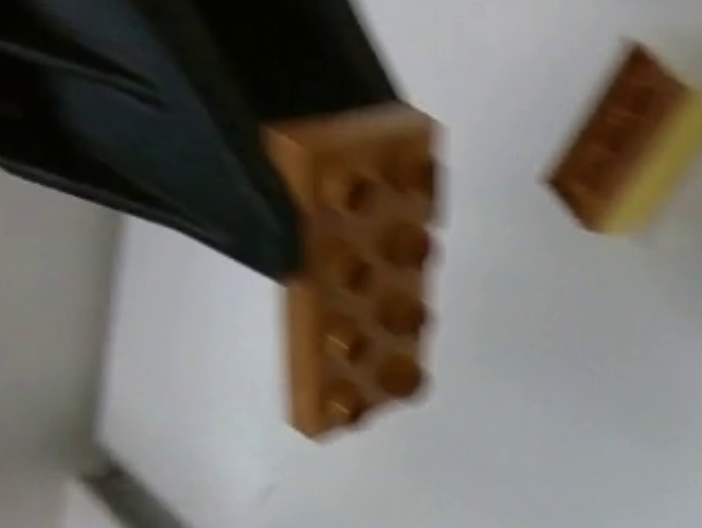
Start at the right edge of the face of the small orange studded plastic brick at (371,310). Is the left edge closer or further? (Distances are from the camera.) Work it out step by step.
Normal (right, down, forward): [0.46, 0.39, -0.80]
Result: Closer.
